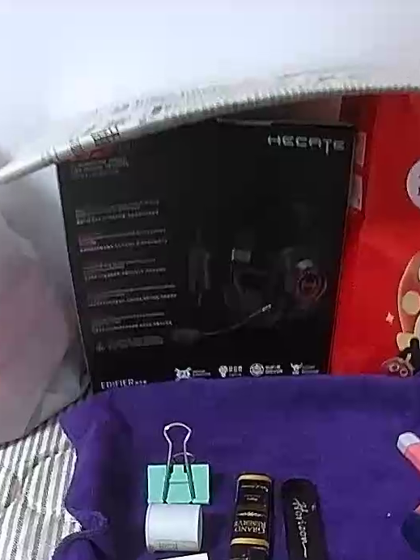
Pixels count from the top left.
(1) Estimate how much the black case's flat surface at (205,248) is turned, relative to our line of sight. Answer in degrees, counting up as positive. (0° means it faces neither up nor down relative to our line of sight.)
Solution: -16
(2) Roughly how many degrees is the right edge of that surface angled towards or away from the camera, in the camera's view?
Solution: away from the camera by 4°
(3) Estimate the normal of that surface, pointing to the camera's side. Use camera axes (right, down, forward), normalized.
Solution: (0.07, 0.34, -0.94)
